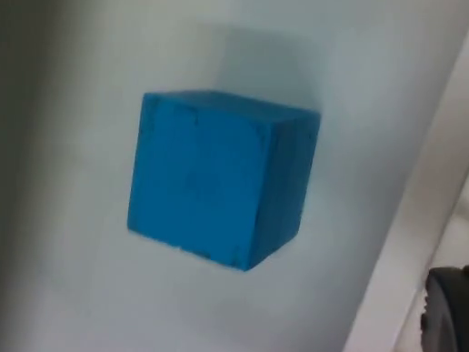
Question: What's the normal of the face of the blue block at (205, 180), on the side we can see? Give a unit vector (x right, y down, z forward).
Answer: [-0.42, 0.16, -0.89]

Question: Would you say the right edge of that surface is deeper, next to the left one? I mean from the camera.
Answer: No

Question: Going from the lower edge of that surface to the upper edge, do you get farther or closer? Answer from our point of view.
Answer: Closer

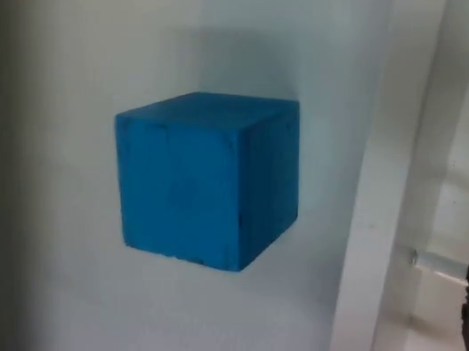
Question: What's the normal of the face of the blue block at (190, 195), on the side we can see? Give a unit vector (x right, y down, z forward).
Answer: [-0.51, 0.28, -0.81]

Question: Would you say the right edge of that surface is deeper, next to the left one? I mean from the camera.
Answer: No

